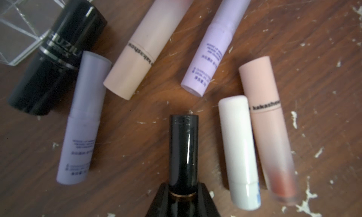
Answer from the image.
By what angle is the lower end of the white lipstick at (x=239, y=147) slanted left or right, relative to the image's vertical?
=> 6 degrees right
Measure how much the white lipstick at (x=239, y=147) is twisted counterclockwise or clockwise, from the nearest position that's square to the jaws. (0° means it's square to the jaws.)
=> 8 degrees counterclockwise
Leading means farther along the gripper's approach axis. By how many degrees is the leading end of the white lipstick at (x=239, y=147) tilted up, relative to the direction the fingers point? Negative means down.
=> 65
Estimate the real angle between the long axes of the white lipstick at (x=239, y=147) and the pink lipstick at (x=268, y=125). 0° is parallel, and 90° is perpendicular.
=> 9 degrees
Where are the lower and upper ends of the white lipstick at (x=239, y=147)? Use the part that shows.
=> (x=246, y=210) and (x=234, y=96)
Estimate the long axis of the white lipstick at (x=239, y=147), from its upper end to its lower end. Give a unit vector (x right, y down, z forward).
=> x=0.13, y=0.99, z=0.00
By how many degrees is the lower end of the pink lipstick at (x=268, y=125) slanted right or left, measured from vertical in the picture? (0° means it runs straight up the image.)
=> 12 degrees right
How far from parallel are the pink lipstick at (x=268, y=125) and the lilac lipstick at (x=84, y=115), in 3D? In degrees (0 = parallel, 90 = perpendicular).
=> 32 degrees
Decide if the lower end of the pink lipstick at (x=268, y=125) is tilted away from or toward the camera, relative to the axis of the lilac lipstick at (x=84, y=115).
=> away
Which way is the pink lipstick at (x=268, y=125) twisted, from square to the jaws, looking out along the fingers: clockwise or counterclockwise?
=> counterclockwise
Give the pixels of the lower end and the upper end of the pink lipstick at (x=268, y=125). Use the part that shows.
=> (x=284, y=202) and (x=255, y=59)
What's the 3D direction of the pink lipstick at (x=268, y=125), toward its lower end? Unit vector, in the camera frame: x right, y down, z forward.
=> x=0.27, y=0.96, z=0.05
